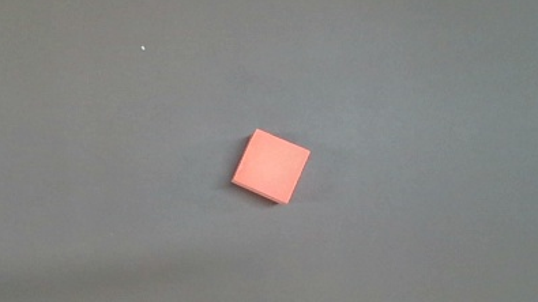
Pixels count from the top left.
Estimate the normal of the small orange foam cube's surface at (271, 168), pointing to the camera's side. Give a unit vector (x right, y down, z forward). [0.05, -0.05, -1.00]
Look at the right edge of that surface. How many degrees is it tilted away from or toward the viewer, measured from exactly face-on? Away from the viewer by 3°.
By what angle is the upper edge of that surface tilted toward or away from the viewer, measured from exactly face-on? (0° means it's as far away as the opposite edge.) Away from the viewer by 1°.
